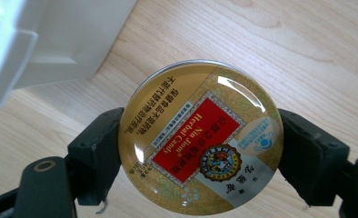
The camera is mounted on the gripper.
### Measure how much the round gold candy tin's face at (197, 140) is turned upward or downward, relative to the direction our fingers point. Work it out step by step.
Normal (right, down, forward): x=-0.03, y=0.18, z=-0.98
Fingers: x=0.00, y=-0.30, z=0.96
Result: 7 deg up

